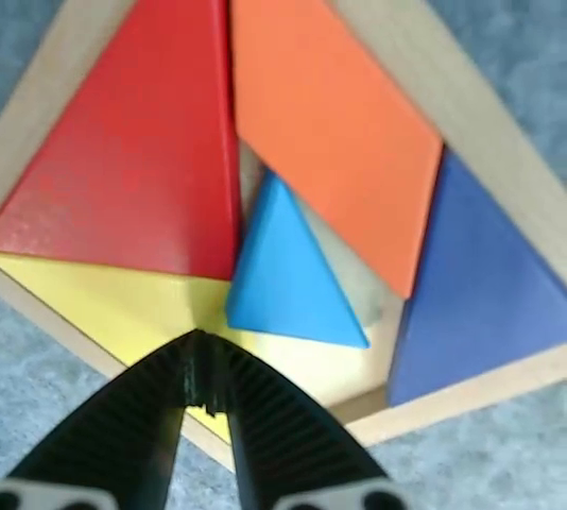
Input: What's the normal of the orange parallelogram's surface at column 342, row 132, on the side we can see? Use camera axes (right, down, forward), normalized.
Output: x=-0.14, y=0.54, z=-0.83
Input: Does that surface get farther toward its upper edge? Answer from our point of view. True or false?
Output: False.
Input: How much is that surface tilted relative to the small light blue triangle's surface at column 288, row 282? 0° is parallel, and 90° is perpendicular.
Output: 7°.
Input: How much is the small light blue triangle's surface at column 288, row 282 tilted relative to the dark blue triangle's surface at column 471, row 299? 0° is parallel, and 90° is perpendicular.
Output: 9°.
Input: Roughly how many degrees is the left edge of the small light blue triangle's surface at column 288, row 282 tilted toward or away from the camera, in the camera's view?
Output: 0°.
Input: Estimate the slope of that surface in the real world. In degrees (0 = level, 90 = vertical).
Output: 9°.
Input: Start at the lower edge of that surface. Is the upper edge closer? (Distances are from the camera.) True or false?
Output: True.
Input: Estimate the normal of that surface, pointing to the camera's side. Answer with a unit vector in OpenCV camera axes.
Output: x=-0.01, y=0.54, z=-0.84
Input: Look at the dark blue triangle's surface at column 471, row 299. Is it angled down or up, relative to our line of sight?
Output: Down.
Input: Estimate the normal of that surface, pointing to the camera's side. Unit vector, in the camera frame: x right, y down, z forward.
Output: x=-0.16, y=0.56, z=-0.81
